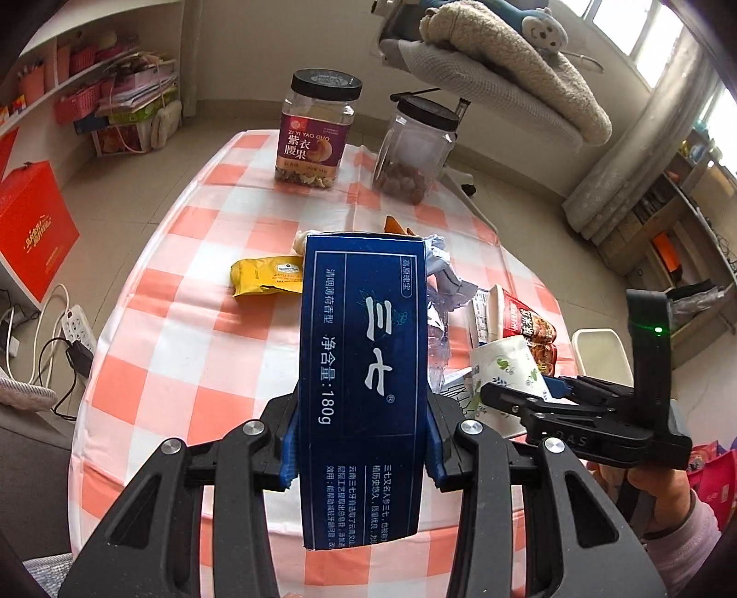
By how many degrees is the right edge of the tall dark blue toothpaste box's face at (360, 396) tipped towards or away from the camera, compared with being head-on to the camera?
away by 6°
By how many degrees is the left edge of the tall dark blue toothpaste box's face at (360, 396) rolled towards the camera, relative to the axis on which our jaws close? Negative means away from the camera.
6
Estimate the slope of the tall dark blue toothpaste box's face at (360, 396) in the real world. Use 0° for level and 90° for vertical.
26°
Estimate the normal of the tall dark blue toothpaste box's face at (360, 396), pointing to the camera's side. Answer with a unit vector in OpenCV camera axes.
x=0.14, y=-0.14, z=-0.98
